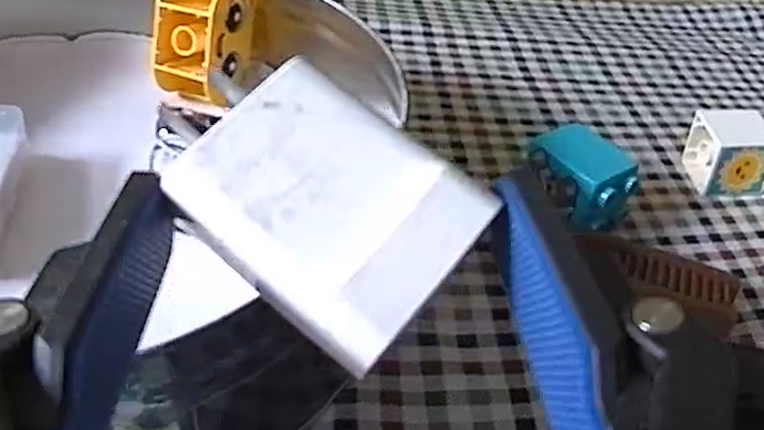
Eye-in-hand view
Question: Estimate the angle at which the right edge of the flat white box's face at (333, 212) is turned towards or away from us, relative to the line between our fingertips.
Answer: towards by 1 degree

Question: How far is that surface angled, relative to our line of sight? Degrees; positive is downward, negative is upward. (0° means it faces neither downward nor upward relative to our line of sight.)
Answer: -20

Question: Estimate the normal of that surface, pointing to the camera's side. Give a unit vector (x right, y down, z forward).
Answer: [0.06, -0.34, -0.94]

